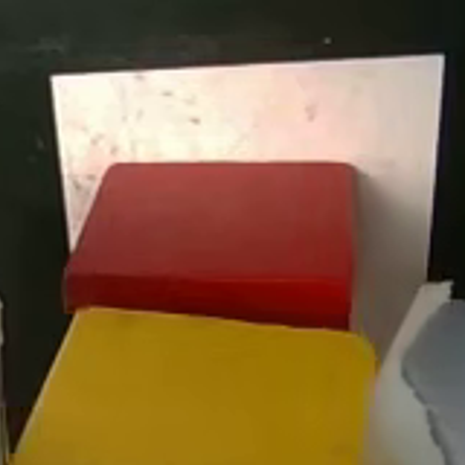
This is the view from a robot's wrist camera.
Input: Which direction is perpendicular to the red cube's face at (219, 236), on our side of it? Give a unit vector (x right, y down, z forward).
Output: (0.00, -0.89, -0.46)
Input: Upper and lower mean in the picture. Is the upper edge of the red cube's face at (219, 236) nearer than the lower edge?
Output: no
